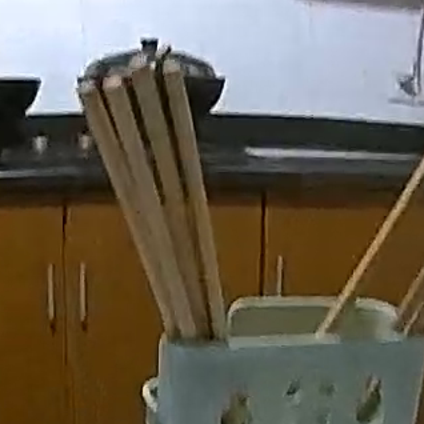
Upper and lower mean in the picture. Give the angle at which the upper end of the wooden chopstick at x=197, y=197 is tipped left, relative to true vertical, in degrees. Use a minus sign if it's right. 11
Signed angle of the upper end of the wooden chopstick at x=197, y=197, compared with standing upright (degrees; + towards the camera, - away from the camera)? 21
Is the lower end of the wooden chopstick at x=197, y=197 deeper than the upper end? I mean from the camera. yes
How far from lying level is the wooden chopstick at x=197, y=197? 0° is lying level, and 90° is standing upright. 67 degrees
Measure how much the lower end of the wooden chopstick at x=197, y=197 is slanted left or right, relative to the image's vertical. right by 11 degrees
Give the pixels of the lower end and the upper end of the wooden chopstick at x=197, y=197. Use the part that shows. x=222, y=339 and x=168, y=56
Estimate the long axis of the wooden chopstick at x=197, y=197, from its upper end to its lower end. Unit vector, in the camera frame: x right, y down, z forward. [0.15, 0.88, 0.46]
